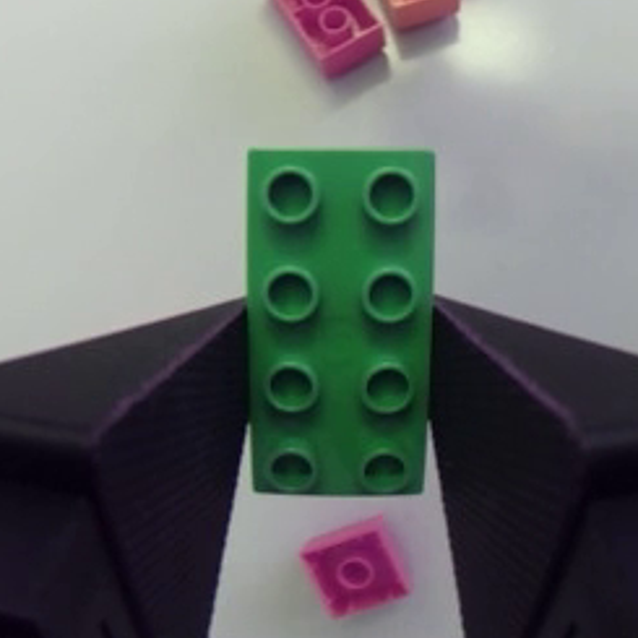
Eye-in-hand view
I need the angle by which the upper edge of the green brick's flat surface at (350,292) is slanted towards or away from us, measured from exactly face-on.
4° towards

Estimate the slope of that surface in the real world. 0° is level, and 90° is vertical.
13°

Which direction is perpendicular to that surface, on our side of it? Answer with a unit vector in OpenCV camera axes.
[-0.04, 0.11, -0.99]

